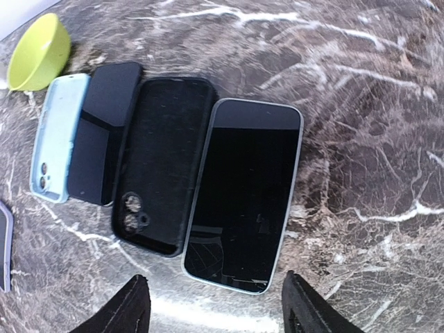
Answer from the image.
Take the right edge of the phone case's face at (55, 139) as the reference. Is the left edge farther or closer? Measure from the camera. farther
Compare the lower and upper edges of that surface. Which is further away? the upper edge
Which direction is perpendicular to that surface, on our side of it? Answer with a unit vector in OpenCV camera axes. x=-0.24, y=-0.10, z=-0.96
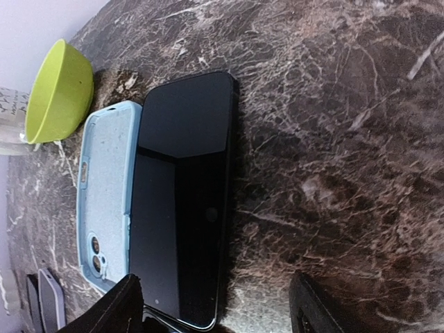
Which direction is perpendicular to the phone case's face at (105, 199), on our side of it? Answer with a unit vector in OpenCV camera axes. x=-0.51, y=-0.11, z=-0.86
